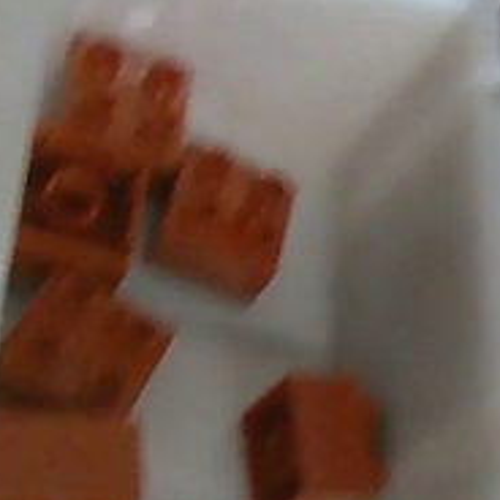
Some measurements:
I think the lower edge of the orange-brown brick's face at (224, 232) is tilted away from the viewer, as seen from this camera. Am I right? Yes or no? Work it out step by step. Normal (right, down, forward): x=0.36, y=-0.38, z=-0.85
Result: no
